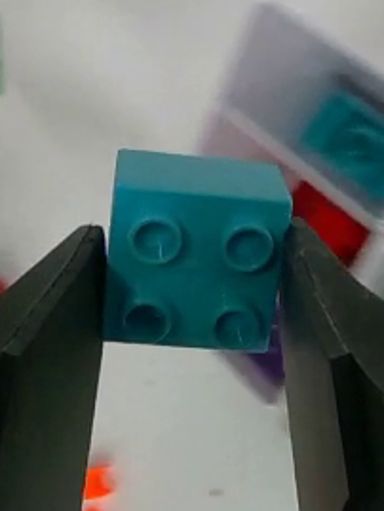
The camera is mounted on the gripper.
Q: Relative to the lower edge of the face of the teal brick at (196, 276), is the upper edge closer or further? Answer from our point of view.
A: closer
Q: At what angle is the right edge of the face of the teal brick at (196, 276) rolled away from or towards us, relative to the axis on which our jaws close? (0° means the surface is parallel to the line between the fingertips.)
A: away from us by 4 degrees
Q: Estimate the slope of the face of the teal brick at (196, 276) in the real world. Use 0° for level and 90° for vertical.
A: 42 degrees
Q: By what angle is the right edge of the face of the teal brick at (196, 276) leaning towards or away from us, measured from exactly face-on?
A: away from us by 3 degrees
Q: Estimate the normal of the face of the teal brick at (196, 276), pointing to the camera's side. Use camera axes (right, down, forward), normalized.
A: x=0.04, y=0.39, z=-0.92
